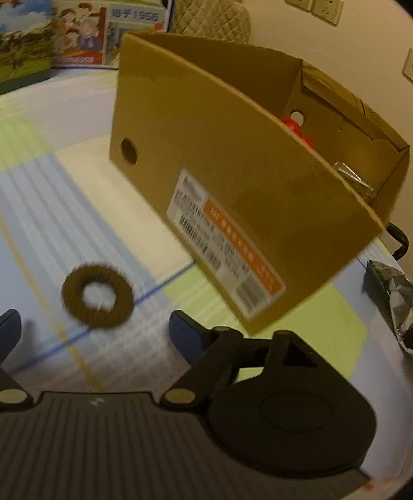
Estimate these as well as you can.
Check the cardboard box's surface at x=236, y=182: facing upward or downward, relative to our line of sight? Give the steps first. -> Normal (right, down, forward): x=-0.71, y=0.37, z=-0.60
Result: Down
